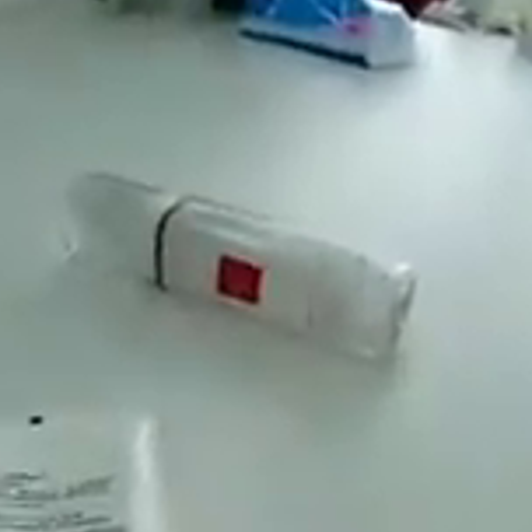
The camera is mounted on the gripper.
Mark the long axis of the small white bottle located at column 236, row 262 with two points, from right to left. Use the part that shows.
column 404, row 324 and column 64, row 212
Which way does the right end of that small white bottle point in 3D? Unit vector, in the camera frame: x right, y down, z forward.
(0.91, 0.30, -0.28)
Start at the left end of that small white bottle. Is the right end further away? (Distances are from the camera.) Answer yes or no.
No
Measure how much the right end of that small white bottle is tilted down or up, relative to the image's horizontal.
Down by 18 deg
